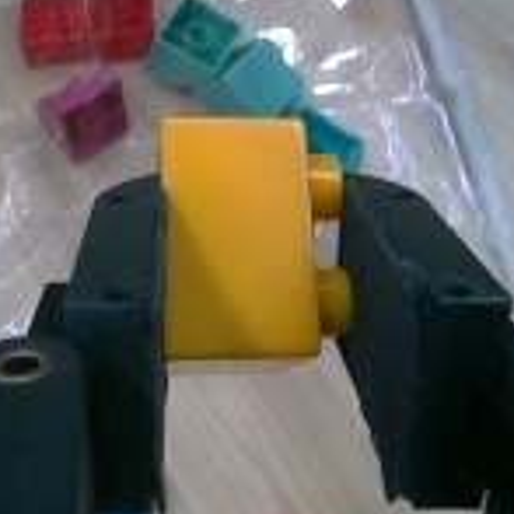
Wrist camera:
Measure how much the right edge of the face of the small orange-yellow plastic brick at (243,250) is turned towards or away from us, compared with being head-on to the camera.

1 degree away from us.

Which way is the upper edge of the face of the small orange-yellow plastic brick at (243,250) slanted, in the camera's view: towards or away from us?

Away from us.

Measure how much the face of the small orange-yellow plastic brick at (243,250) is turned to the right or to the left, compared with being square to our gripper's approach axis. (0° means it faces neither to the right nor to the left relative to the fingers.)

4 degrees to the left.

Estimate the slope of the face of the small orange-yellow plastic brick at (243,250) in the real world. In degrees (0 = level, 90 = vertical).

7 degrees.

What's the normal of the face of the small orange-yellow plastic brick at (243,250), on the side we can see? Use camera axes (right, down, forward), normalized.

[0.04, -0.29, -0.96]

